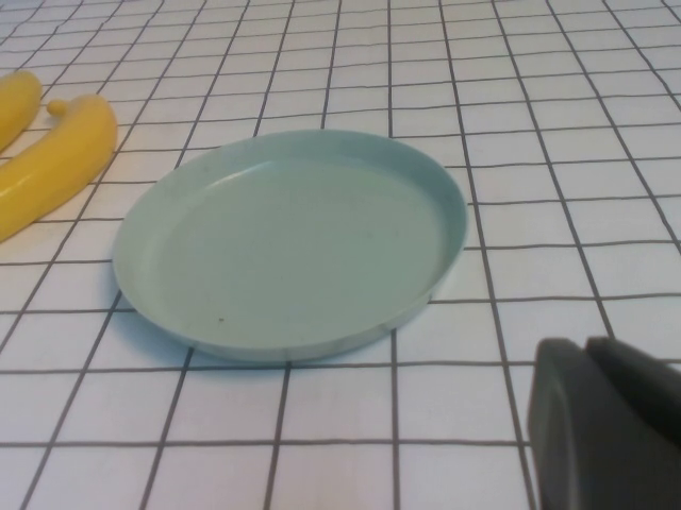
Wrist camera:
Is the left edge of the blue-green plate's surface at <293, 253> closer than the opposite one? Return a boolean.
false
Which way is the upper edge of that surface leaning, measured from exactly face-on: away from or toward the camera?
away
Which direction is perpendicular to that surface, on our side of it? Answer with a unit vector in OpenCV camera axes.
(-0.08, -0.74, -0.67)
